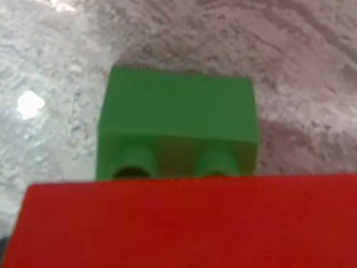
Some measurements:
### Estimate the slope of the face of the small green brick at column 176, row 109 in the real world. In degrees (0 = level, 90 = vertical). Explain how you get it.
Normal (right, down, forward): (0.08, -0.72, -0.69)
Up: (-0.03, 0.64, -0.77)
Result: 86°.

